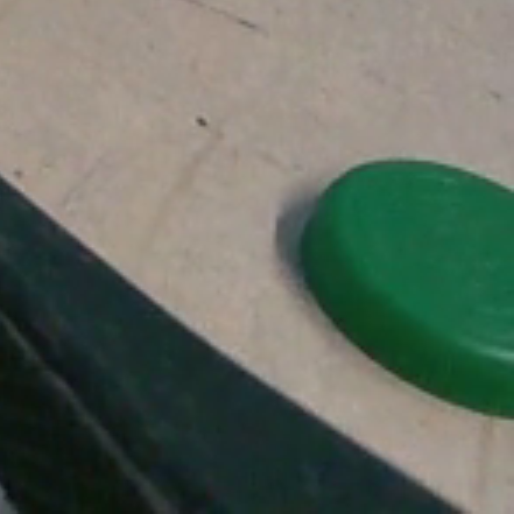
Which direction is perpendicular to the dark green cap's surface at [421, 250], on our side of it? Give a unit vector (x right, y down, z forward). x=0.23, y=-0.60, z=-0.77
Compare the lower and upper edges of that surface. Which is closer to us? Lower.
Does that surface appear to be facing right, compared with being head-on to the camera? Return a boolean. True
